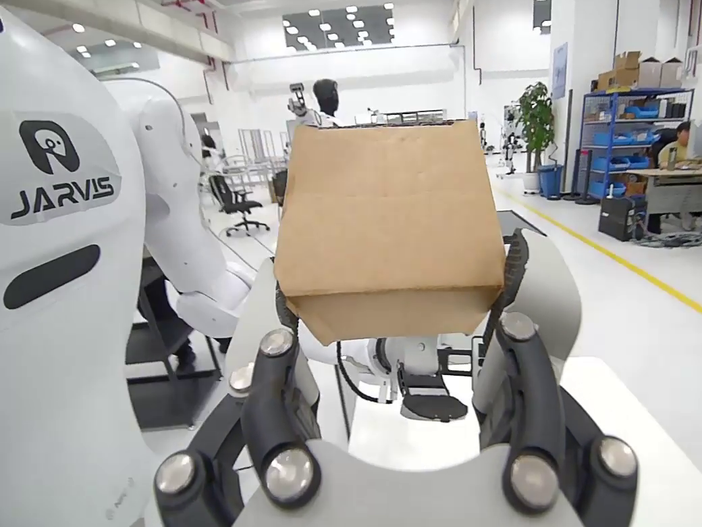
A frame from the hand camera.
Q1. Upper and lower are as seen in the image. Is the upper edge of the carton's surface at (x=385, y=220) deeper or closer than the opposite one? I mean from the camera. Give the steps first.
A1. Normal (right, down, forward): (-0.19, -0.39, -0.90)
Result: deeper

